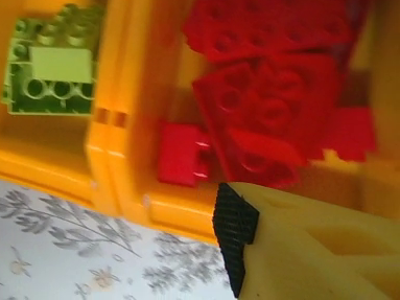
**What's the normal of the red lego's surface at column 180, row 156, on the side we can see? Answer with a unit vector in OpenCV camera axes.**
(-0.11, 0.08, -0.99)

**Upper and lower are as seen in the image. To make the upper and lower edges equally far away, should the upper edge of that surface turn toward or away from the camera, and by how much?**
turn it away from the camera by 6°

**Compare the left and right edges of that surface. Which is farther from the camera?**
left

